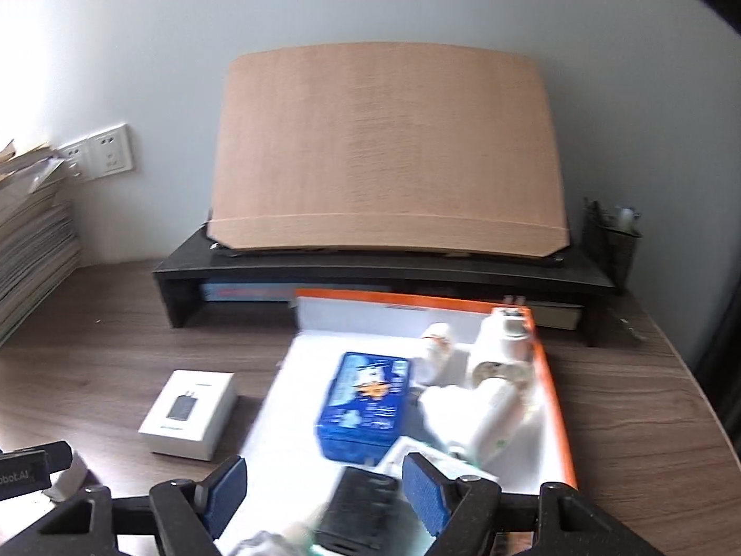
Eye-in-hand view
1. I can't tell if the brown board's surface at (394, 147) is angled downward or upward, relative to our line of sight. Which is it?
Up.
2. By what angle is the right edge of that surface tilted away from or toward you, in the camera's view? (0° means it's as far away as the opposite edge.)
0 degrees.
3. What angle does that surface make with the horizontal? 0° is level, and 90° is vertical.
56 degrees.
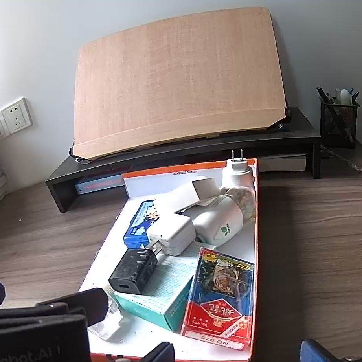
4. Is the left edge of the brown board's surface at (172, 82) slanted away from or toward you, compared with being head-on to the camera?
Away.
